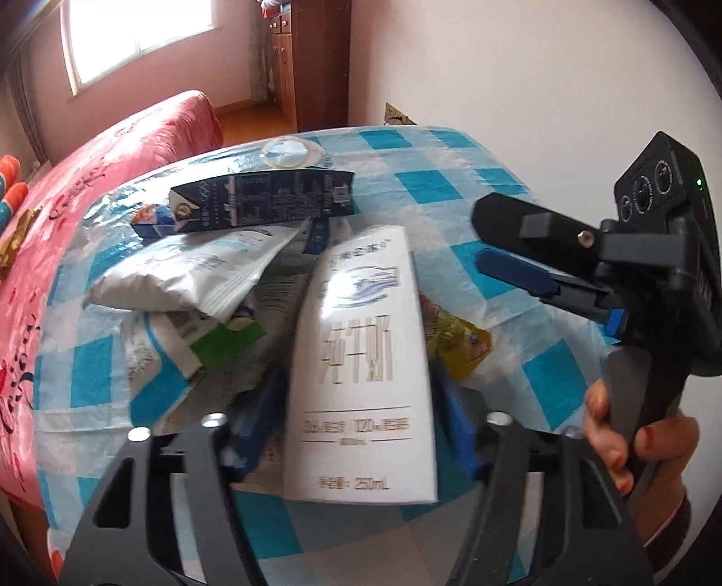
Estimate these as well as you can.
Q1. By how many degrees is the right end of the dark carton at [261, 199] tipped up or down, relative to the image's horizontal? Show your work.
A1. Ends: right [355, 194]; left [169, 212]
Result: up by 6 degrees

